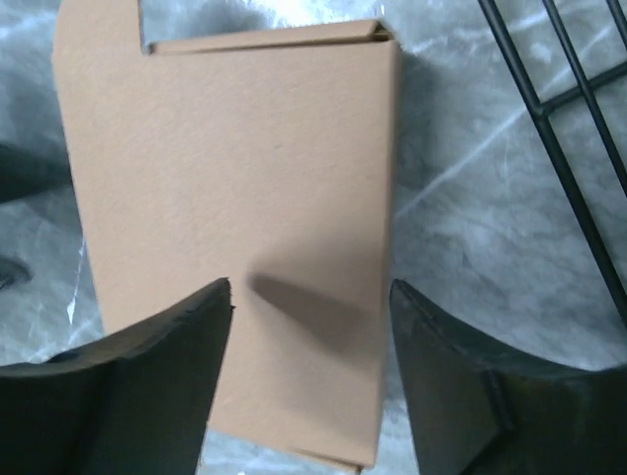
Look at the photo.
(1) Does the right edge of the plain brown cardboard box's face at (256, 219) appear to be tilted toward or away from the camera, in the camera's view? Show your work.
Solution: Normal (right, down, forward): x=-0.29, y=0.36, z=-0.88
Result: Toward
